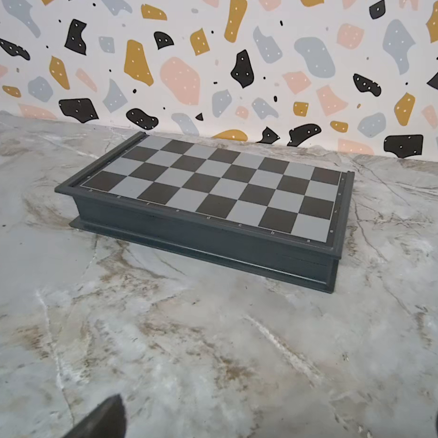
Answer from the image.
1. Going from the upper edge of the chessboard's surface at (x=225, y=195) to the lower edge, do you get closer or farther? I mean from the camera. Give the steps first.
Normal (right, down, forward): [-0.06, -0.79, -0.61]
Result: closer
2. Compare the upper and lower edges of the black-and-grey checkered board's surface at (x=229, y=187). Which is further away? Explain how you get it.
Normal (right, down, forward): [-0.06, -0.79, -0.60]
Result: upper
